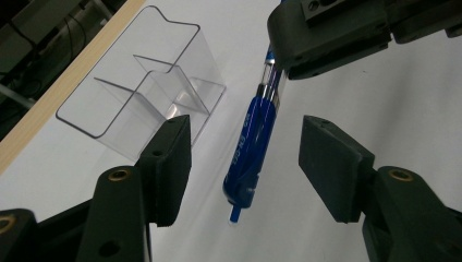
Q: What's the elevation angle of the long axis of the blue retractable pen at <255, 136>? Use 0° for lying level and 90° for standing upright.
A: 25 degrees
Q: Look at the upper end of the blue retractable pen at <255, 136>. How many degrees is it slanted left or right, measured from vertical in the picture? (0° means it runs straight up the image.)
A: Right by 16 degrees
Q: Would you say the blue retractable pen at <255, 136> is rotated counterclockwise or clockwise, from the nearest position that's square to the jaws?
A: Clockwise
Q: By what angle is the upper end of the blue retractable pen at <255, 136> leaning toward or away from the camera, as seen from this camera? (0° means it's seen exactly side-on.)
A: Toward by 4 degrees
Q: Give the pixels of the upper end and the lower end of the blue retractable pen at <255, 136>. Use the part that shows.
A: <280, 49> and <230, 222>
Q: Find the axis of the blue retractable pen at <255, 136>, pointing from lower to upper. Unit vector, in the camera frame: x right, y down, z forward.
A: x=0.27, y=-0.96, z=-0.08
